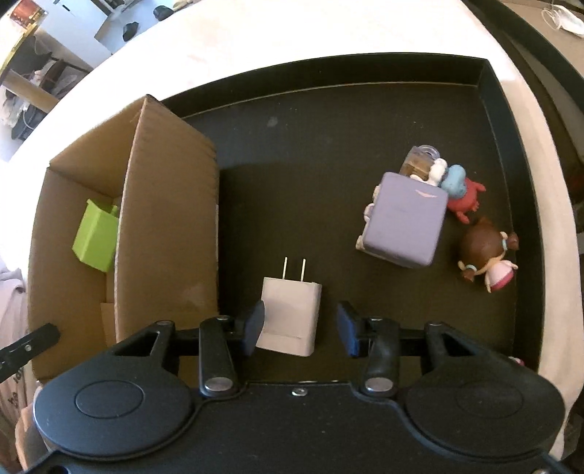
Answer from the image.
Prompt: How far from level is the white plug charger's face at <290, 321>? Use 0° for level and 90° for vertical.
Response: 4 deg

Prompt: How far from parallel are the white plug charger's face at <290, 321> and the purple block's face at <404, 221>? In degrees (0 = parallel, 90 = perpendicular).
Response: 3 deg

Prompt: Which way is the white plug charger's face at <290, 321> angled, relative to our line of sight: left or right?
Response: left

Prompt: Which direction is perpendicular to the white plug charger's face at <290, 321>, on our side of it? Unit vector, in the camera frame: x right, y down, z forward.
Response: x=-0.24, y=-0.15, z=-0.96

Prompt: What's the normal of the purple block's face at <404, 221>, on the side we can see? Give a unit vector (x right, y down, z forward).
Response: x=-0.28, y=-0.17, z=-0.94

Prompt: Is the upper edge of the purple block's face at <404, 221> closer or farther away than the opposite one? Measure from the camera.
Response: farther away

